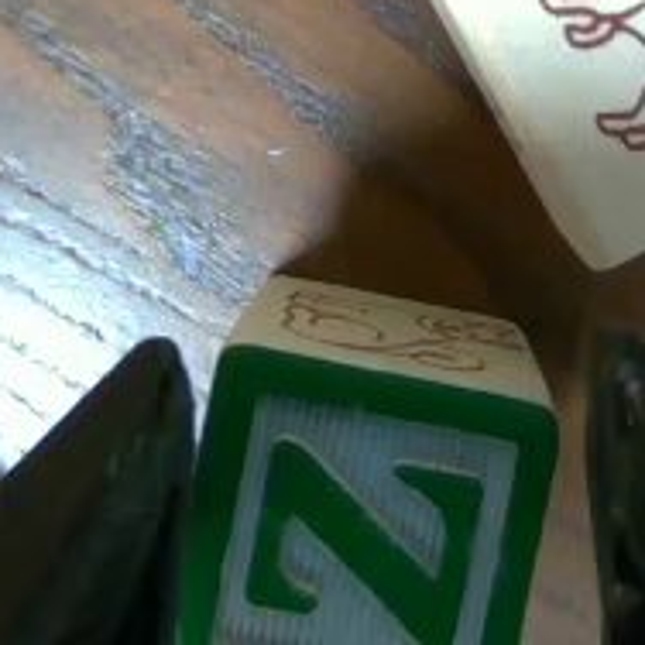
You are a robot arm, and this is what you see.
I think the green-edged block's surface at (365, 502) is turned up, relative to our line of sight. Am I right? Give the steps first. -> Normal (right, down, forward): x=-0.04, y=0.17, z=-0.98
Result: Nope.
